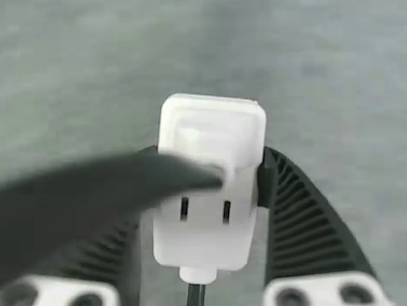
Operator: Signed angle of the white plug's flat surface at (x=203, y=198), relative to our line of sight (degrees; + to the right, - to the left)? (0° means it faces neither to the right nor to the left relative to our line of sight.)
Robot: -7
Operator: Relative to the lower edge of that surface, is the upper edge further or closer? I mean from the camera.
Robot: Closer.
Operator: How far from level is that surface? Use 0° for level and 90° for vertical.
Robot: 30°.
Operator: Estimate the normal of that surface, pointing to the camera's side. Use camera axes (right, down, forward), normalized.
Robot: x=-0.11, y=0.33, z=-0.94
